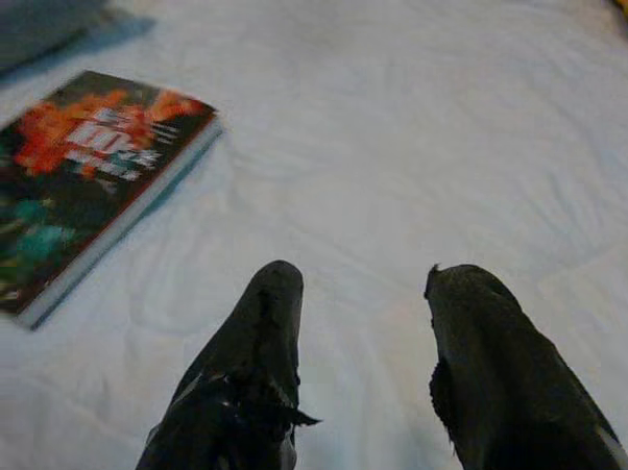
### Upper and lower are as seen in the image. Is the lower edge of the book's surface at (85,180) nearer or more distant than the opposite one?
nearer

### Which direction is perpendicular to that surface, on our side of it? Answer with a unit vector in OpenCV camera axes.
x=-0.03, y=-0.59, z=-0.81

